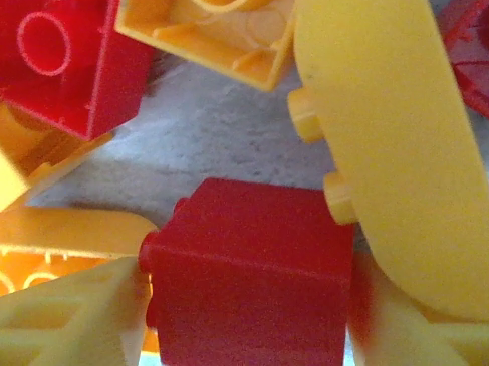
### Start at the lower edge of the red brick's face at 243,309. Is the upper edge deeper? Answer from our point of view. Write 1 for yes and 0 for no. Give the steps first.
Normal (right, down, forward): (-0.20, 0.50, -0.85)
Result: 0

